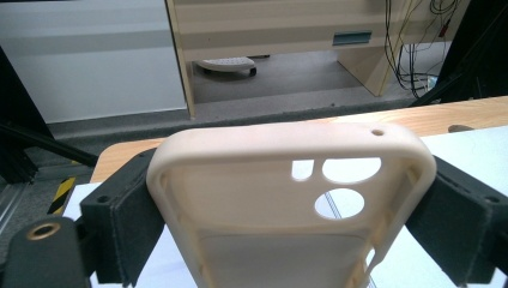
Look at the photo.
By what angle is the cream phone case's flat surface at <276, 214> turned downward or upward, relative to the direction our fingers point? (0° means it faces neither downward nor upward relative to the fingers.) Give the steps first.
Normal (right, down, forward): (0.00, 0.58, -0.82)
Fingers: (0.01, -0.32, 0.95)
Result: down by 17°
